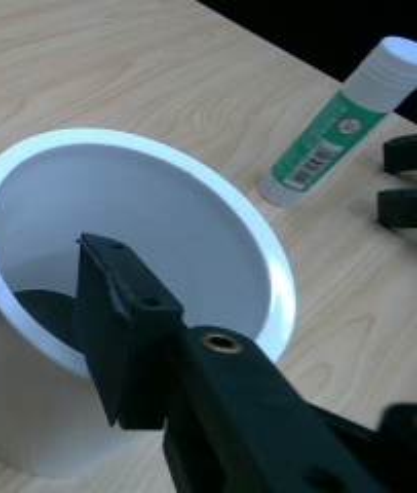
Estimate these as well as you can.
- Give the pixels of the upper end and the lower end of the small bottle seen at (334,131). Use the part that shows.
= (416,42) and (270,202)
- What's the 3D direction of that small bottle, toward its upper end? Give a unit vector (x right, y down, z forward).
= x=0.45, y=-0.61, z=-0.65
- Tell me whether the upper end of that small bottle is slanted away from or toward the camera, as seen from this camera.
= Toward the camera
